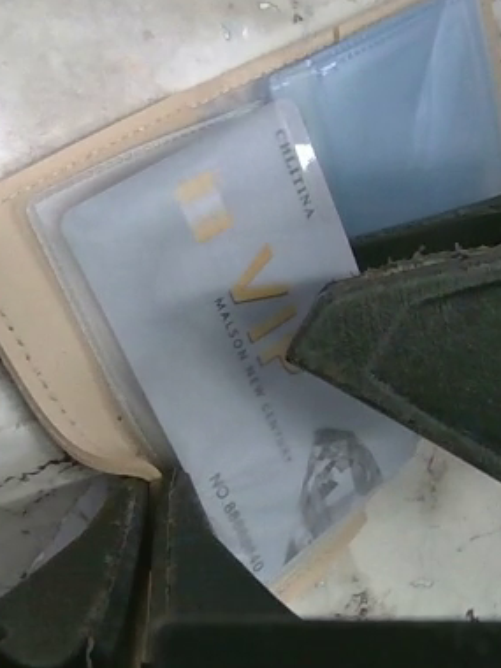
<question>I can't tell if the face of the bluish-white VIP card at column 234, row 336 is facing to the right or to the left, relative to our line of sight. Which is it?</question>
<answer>To the right.</answer>
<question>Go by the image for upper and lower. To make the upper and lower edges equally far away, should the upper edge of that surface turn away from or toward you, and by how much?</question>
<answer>Turn it away from me by 7°.</answer>
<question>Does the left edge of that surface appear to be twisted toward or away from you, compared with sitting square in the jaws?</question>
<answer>Toward me.</answer>
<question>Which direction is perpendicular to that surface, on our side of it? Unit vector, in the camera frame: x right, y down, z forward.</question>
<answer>[0.56, 0.11, -0.82]</answer>
